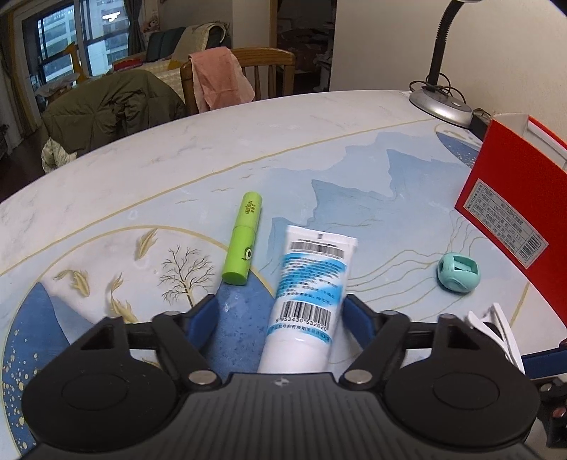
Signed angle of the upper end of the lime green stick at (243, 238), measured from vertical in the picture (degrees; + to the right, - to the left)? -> 12
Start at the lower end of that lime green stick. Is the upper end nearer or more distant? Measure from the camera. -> More distant.
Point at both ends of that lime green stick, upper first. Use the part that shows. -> (253, 191) and (233, 285)
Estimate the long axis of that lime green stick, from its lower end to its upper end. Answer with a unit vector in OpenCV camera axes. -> [0.07, -0.74, 0.67]
